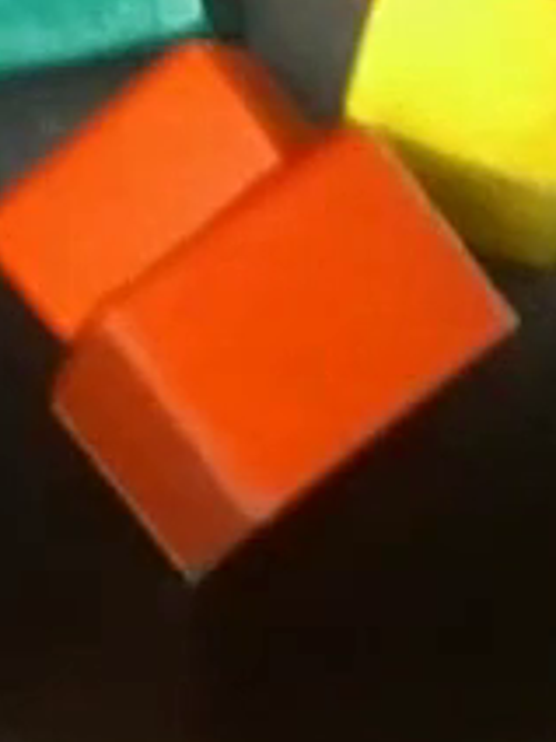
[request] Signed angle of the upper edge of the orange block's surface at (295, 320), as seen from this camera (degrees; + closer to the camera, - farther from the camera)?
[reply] -7
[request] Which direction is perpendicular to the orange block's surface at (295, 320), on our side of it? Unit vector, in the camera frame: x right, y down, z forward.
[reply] [-0.01, -0.10, -0.99]
